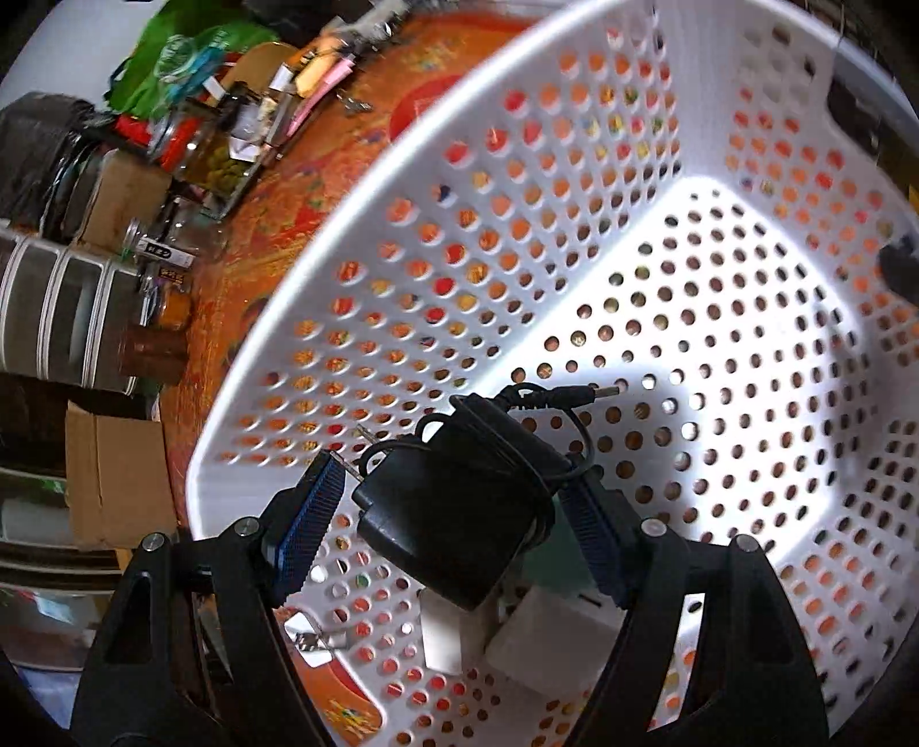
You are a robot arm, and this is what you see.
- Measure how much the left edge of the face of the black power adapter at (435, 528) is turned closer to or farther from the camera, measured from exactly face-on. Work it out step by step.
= Normal (right, down, forward): (0.17, -0.64, -0.75)
Result: 7° closer to the camera
